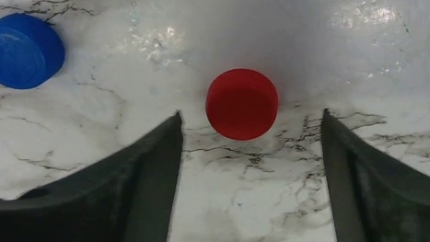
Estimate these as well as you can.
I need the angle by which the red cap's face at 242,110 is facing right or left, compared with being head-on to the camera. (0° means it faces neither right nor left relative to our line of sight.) Left by 2 degrees
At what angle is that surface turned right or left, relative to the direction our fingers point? Right by 1 degree
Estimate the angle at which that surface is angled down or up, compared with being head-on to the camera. Down by 30 degrees
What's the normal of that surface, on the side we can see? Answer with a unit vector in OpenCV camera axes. [-0.10, 0.52, -0.85]
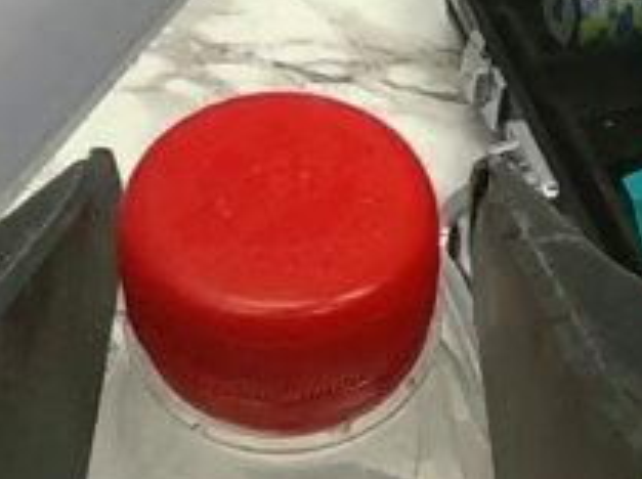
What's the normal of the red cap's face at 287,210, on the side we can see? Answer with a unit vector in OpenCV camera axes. [-0.02, -0.69, -0.72]
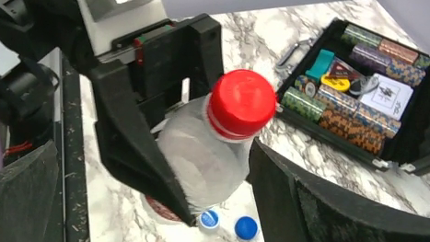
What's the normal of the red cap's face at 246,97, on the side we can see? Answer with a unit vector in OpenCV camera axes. [0.27, -0.31, -0.91]
